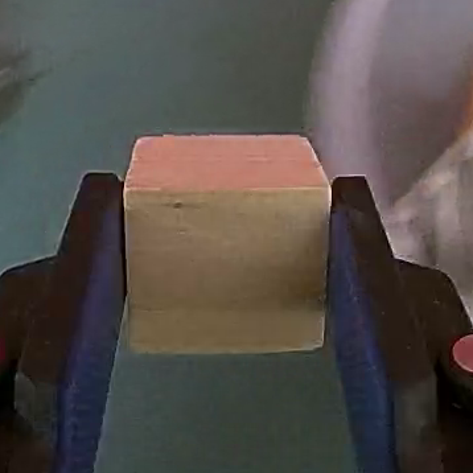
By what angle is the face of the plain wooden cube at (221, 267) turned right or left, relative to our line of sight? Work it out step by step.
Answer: Normal (right, down, forward): [0.01, 0.46, -0.89]
Result: 0 deg
